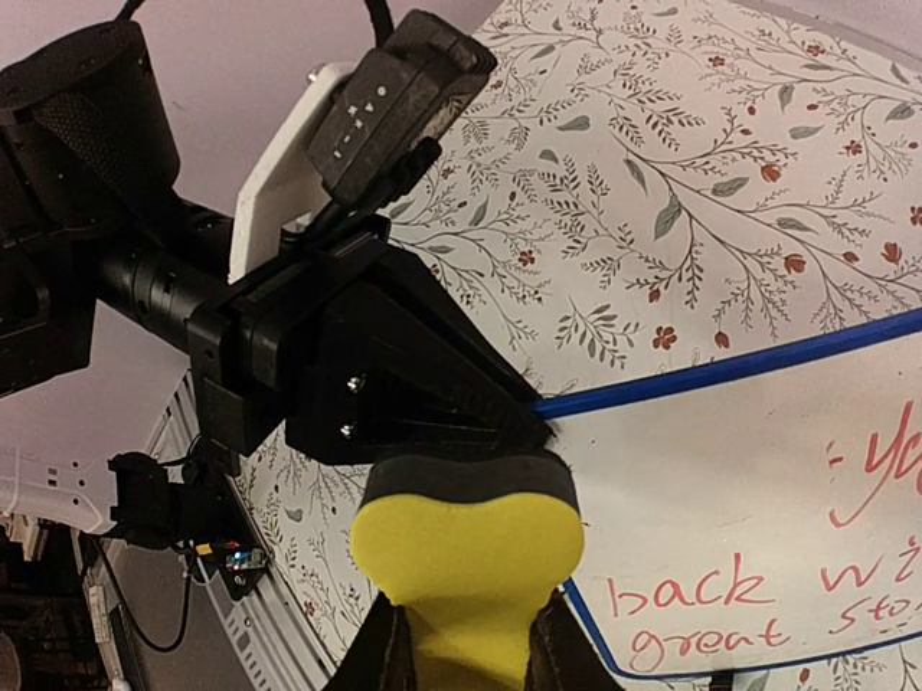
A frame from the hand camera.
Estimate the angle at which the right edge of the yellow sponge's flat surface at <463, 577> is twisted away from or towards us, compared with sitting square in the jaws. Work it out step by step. Normal (right, down, forward): [-0.03, 0.24, -0.97]
Line between the fingertips: [1.00, -0.02, -0.01]
Result: Towards us by 1°.
